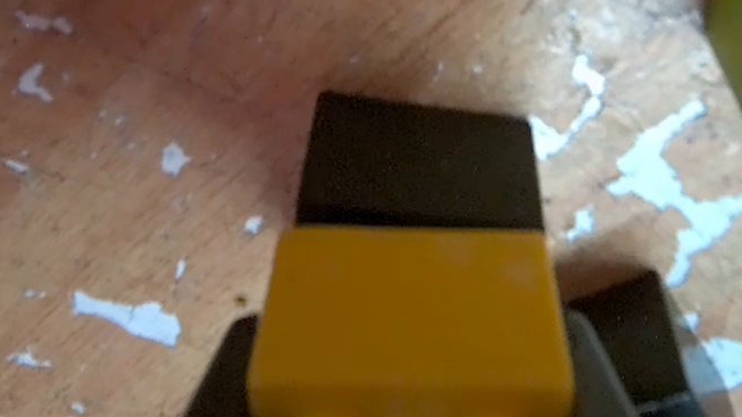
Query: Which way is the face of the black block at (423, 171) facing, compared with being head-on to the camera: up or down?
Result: up
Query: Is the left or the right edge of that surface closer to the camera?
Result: the left edge
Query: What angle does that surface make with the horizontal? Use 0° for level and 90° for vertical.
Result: 86 degrees
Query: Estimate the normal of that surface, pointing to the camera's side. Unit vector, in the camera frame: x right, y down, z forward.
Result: (0.11, -0.61, -0.78)
